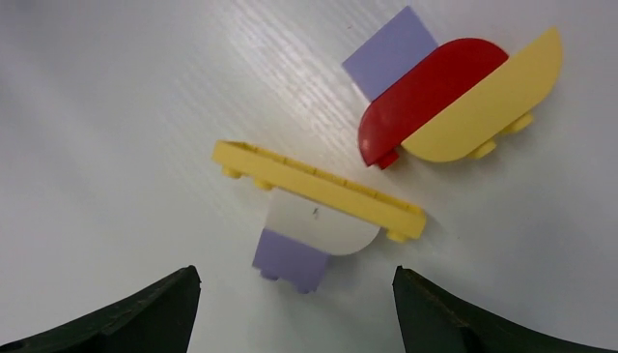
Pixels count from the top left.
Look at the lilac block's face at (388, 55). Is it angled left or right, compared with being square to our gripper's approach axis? left
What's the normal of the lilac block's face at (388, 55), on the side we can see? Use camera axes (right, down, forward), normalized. x=-0.25, y=0.04, z=-0.97
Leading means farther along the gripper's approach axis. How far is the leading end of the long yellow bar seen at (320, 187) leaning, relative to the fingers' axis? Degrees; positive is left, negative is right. 68
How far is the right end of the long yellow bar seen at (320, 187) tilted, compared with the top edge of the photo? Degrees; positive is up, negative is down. -20
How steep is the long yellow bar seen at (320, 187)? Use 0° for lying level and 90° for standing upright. 0 degrees
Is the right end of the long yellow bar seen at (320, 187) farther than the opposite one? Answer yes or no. no
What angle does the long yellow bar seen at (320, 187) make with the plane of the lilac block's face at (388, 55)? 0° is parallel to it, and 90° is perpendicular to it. 2 degrees
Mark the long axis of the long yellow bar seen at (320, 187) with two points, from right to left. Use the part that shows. (424, 226) and (214, 148)
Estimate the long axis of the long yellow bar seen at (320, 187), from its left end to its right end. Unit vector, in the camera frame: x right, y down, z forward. x=0.92, y=0.33, z=-0.19
